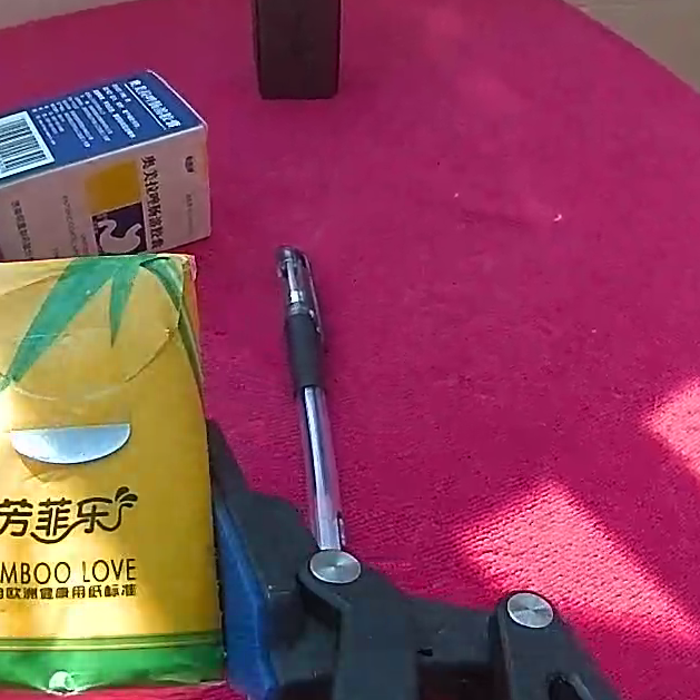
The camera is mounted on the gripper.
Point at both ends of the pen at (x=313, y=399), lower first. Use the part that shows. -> (x=328, y=553) and (x=289, y=246)
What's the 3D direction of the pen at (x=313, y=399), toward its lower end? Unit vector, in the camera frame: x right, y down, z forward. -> (0.16, 0.78, -0.60)
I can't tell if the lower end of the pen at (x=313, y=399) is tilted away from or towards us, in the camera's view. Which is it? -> Towards us
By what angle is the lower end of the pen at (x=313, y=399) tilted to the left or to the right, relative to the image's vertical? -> 7° to the right
